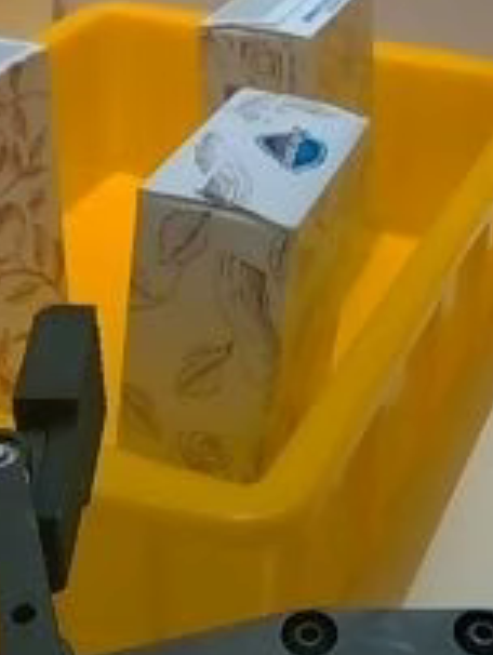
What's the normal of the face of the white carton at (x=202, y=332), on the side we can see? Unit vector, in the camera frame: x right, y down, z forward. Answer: x=-0.33, y=0.50, z=-0.80
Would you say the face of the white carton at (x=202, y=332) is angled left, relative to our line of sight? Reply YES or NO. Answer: YES
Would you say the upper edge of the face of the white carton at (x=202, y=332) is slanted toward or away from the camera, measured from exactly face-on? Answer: toward the camera
